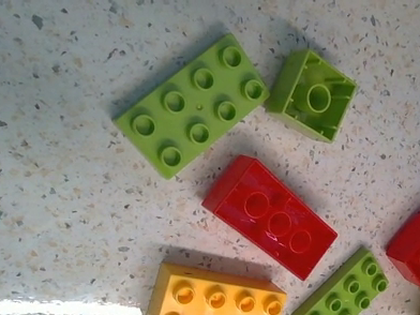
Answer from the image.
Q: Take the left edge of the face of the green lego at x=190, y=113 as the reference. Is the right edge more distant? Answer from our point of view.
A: Yes.
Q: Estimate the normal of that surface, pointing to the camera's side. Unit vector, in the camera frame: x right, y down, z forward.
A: [0.28, 0.06, -0.96]
